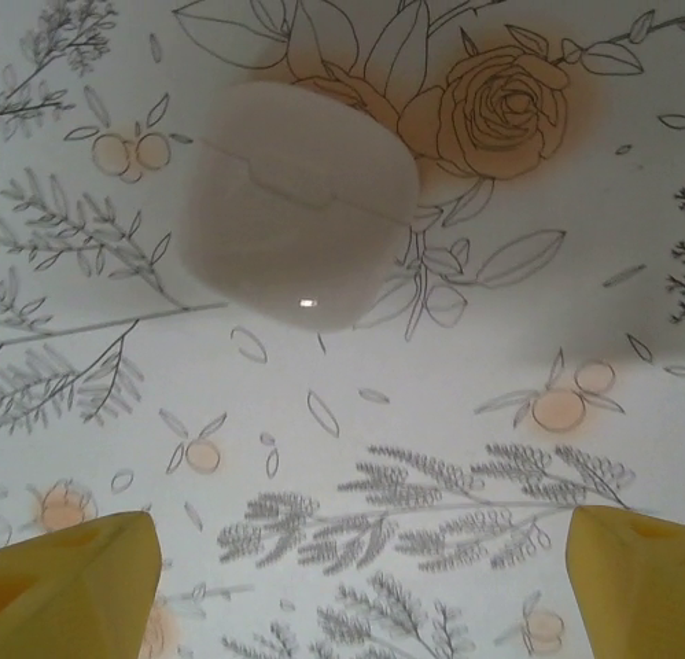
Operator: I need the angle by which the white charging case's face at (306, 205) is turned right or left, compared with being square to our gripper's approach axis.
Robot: Left by 9°
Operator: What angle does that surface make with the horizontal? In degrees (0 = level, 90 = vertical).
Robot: 0°
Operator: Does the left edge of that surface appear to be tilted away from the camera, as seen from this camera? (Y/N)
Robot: Y
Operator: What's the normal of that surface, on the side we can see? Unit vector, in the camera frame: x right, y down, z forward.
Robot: x=-0.17, y=0.24, z=-0.96
